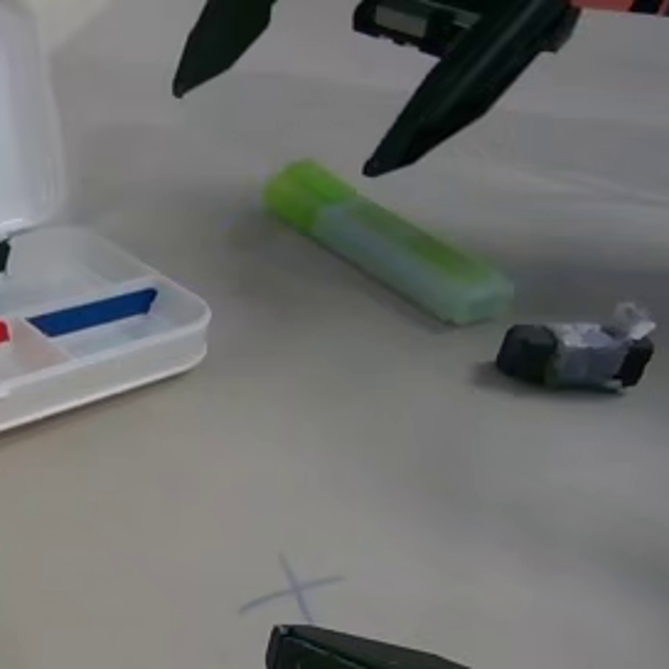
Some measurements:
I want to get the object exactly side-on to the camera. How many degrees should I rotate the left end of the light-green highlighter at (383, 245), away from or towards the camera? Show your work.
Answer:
Ends: left (272, 177); right (499, 315)
Axis, right to left (right, down, forward): [-0.67, -0.52, 0.53]
Result: turn it 34° towards the camera
